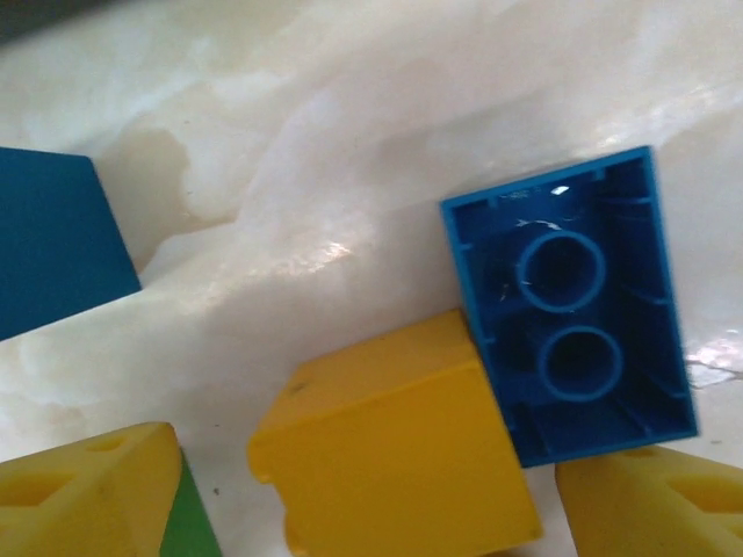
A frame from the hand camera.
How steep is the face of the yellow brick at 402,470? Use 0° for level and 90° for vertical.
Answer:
0 degrees.
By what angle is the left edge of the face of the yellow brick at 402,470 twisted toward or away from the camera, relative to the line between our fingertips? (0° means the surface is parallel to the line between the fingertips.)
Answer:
6 degrees away from the camera.
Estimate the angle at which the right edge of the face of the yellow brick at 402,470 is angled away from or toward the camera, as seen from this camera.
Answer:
2 degrees toward the camera.
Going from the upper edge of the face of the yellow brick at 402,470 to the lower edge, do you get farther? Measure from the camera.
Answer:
Yes.
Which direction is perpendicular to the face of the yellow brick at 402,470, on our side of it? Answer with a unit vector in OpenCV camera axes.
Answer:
x=-0.09, y=0.19, z=-0.98
